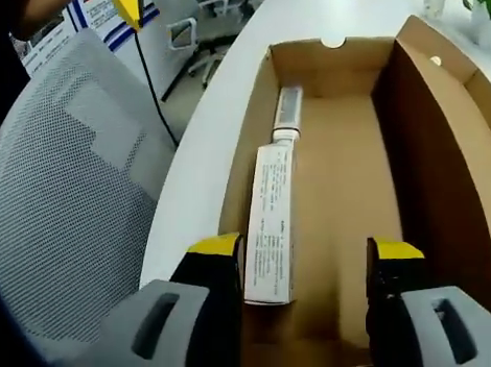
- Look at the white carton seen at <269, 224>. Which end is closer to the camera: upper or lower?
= Lower.
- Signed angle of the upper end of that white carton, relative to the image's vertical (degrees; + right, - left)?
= 2
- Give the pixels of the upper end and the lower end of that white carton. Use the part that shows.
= <273, 143> and <268, 305>
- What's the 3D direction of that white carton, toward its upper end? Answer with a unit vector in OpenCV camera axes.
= (0.11, -0.89, 0.44)
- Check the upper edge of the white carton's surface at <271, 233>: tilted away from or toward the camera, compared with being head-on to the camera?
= Away.
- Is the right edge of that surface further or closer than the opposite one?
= Closer.
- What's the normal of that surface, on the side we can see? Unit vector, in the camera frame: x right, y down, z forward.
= (-0.28, -0.46, -0.84)
